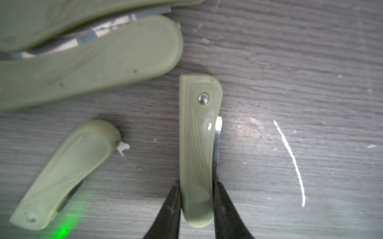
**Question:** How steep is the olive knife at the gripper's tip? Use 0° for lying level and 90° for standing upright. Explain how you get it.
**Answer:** Ends: upper (x=204, y=74); lower (x=194, y=227)
Axis, lower to upper (right, down, forward): x=0.04, y=-0.96, z=-0.29
Up: x=0.02, y=0.36, z=-0.93
Result: 4 degrees

